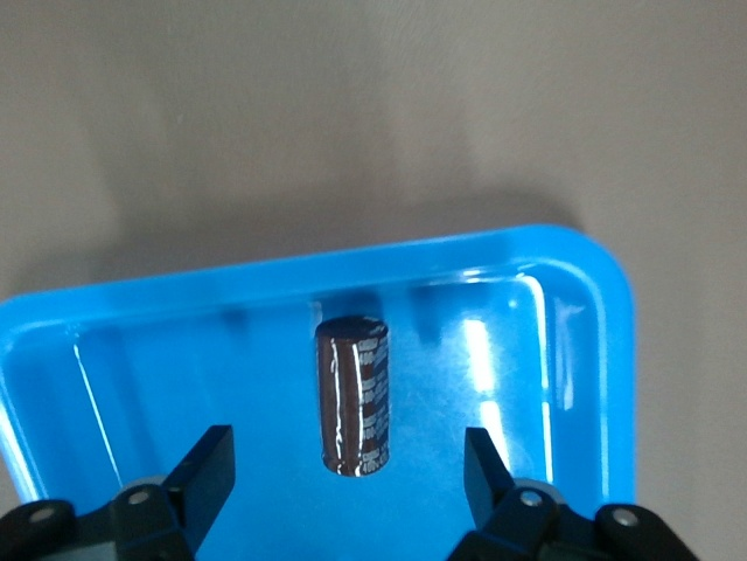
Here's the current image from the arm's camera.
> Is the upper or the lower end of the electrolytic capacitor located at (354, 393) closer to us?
The upper end.
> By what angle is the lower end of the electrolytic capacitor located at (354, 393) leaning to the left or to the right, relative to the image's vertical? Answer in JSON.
{"direction": "right", "degrees": 2}
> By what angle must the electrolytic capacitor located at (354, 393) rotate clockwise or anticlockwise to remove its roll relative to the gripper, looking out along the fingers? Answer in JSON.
{"turn": "none", "degrees": 0}
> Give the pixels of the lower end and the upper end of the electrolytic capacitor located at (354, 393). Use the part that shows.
(357, 477) and (351, 315)
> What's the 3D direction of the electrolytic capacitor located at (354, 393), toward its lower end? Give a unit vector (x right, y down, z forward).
x=0.02, y=0.97, z=0.26
